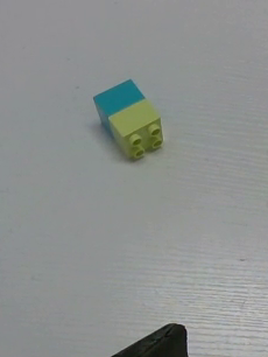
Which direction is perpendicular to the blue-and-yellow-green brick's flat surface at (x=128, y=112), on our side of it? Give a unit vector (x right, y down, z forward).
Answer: [-0.13, -0.44, -0.89]
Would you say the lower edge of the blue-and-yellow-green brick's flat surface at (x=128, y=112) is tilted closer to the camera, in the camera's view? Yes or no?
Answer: yes
